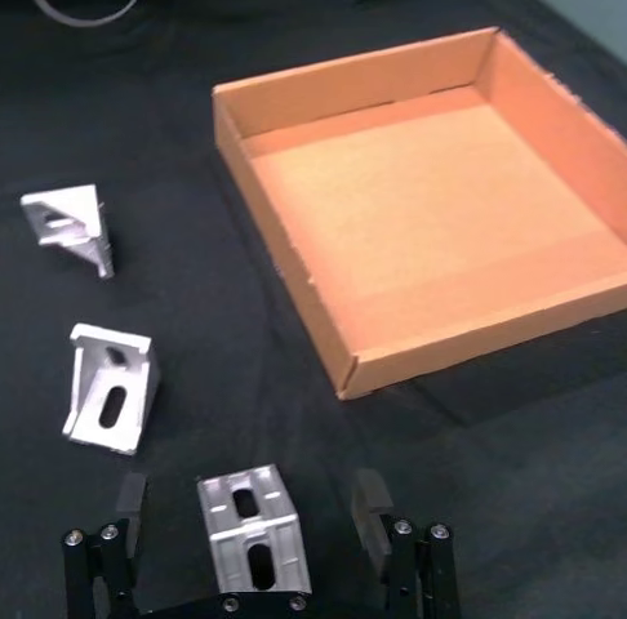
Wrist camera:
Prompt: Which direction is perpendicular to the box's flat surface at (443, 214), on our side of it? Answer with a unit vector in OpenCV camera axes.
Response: (0.15, -0.53, -0.84)

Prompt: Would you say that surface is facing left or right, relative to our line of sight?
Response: Right

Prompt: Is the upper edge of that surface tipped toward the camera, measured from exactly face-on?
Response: No

